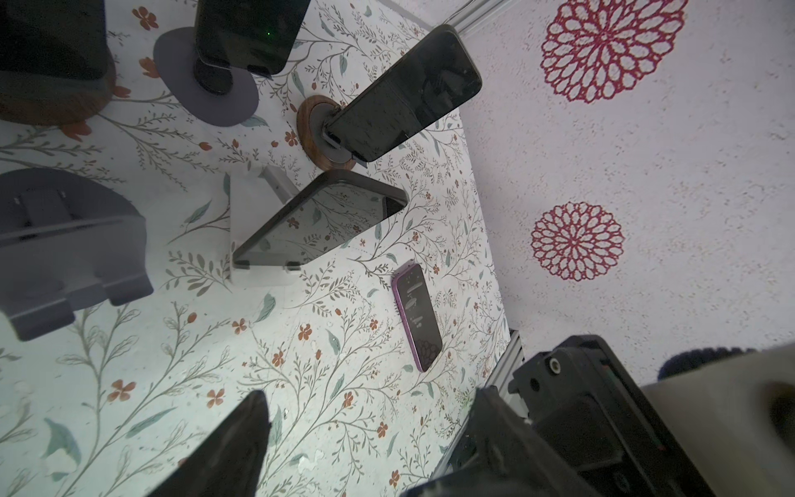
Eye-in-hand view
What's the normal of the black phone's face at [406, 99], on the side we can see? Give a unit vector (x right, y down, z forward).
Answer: [0.00, 0.91, -0.42]
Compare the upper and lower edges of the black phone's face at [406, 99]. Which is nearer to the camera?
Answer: the upper edge
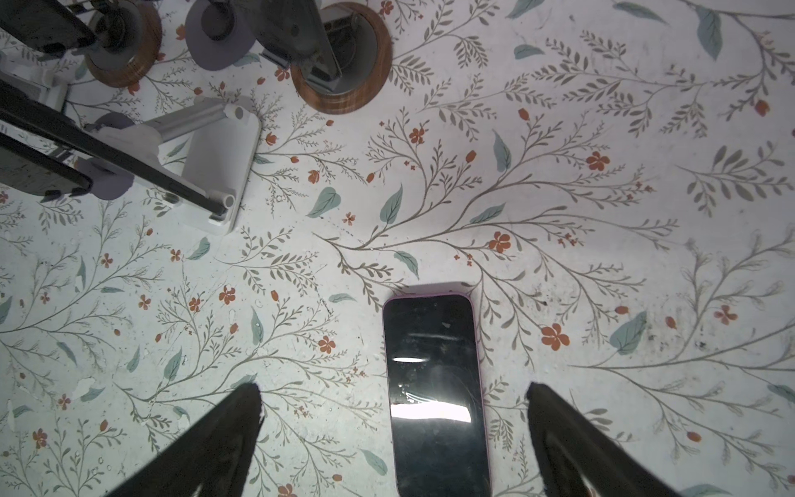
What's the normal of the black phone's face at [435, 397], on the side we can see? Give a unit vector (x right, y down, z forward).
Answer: [-0.17, -0.02, -0.98]
